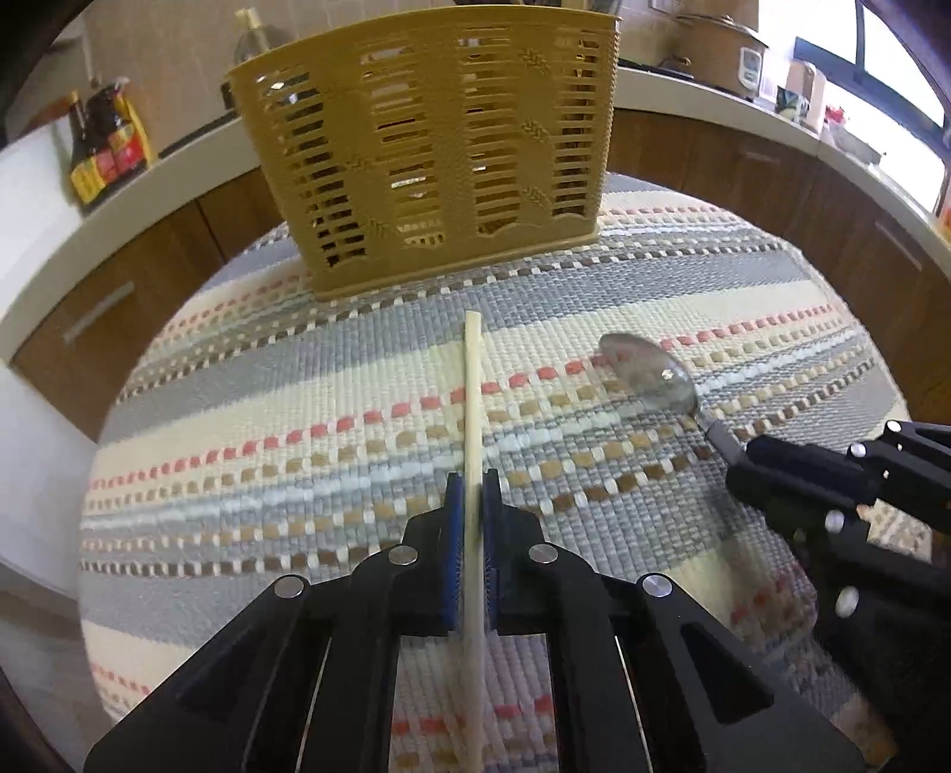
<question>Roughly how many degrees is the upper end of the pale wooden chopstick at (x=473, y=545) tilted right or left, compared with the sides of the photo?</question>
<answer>0°</answer>
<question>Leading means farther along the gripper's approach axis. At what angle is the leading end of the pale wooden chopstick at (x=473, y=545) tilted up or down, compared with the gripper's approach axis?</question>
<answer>up by 42°</answer>
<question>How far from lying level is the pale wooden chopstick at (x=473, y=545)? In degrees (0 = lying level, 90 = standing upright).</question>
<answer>1°</answer>
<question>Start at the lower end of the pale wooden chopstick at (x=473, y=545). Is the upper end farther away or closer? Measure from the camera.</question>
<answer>farther away</answer>
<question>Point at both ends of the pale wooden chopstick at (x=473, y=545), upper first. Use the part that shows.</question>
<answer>(x=473, y=310) and (x=474, y=772)</answer>
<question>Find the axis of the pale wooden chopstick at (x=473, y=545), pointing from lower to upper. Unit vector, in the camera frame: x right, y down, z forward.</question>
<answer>[0.00, -0.83, 0.55]</answer>
